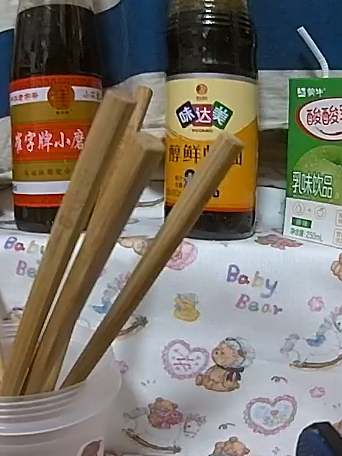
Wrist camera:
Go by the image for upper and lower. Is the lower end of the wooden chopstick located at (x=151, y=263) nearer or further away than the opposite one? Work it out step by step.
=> Ends: lower (x=68, y=390); upper (x=234, y=136)
Axis, upper to lower (right, down, forward): [-0.49, 0.76, 0.43]
Result: Further away.
